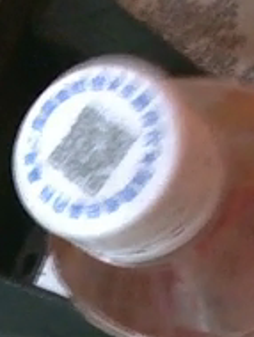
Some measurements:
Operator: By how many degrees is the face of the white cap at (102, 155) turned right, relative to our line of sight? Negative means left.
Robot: -21
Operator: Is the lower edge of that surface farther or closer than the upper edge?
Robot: closer
